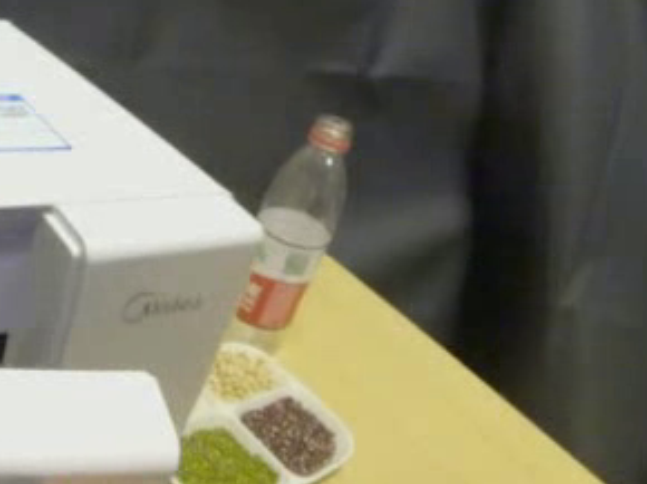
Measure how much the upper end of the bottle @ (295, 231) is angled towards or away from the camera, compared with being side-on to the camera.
18° towards
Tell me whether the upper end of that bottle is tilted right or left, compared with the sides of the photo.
right
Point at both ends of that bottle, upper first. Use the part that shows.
(331, 115) and (253, 344)
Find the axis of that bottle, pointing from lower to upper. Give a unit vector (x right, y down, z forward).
(0.29, -0.91, -0.31)
